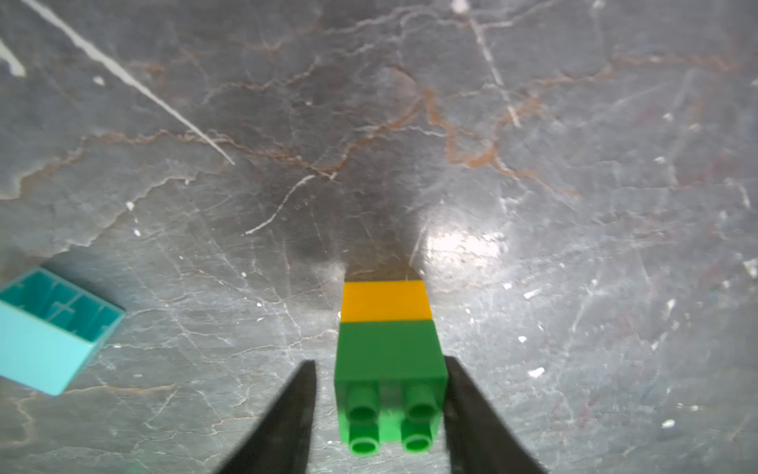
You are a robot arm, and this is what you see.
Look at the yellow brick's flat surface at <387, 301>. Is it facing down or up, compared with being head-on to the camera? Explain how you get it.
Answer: Normal (right, down, forward): x=0.01, y=-0.82, z=-0.57
Result: up
